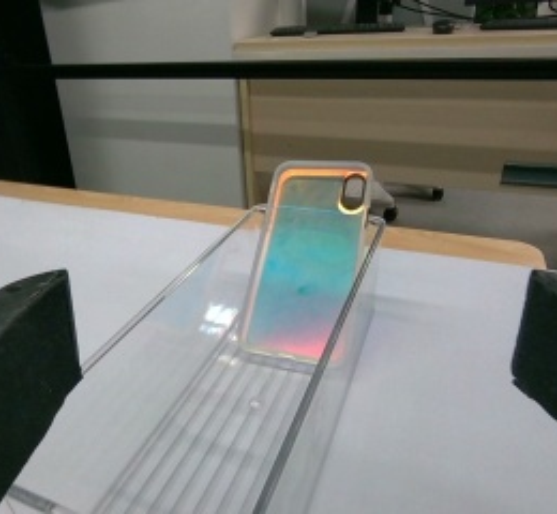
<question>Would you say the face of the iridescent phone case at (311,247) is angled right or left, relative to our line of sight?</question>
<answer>left</answer>
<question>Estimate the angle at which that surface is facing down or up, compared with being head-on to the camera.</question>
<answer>18° up</answer>
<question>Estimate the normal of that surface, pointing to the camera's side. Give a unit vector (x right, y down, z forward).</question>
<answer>x=-0.25, y=-0.29, z=-0.92</answer>
